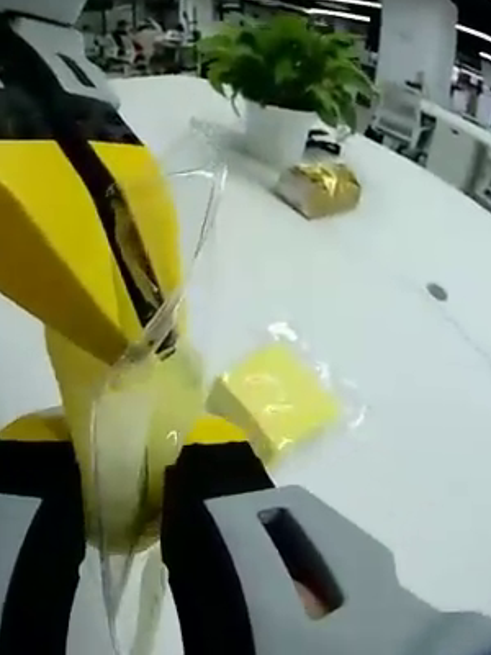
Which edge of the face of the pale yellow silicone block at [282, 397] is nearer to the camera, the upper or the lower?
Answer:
Lower
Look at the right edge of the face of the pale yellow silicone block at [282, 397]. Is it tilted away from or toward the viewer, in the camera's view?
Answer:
Away
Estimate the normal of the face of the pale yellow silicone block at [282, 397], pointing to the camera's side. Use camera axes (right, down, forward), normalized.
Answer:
x=0.21, y=-0.66, z=-0.72
